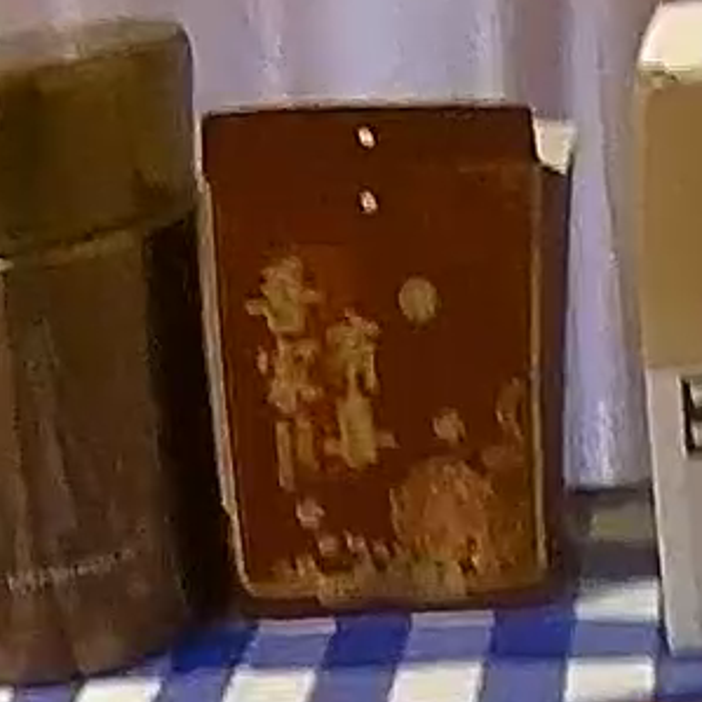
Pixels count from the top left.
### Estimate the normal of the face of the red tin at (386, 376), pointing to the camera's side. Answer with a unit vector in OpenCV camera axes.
(-0.19, 0.31, -0.93)

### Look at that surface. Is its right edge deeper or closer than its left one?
Closer

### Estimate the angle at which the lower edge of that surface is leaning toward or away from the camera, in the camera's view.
Away from the camera by 19°

